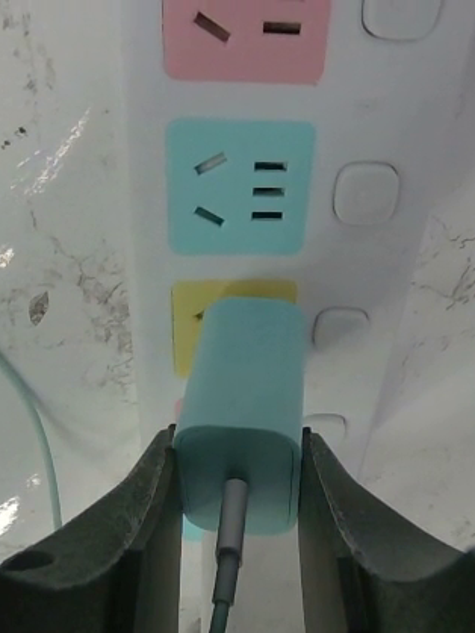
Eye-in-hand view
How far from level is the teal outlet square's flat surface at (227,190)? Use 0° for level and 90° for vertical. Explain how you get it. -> Normal (right, down, forward): (0.08, 0.56, -0.82)
Up: (0.07, 0.58, -0.81)
Result: 1 degree
